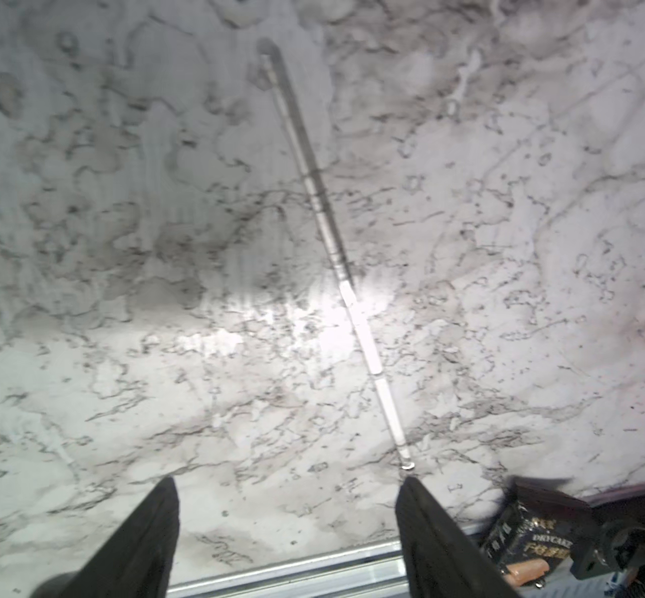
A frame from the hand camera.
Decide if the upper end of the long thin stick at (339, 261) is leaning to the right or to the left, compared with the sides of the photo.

Left.

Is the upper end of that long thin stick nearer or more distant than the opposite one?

Nearer.

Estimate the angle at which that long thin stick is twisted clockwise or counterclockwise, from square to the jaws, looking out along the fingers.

CCW by 23°.

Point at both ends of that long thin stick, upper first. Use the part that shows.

(264, 38) and (409, 469)

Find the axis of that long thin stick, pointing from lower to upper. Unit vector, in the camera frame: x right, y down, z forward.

[-0.33, -0.82, -0.46]

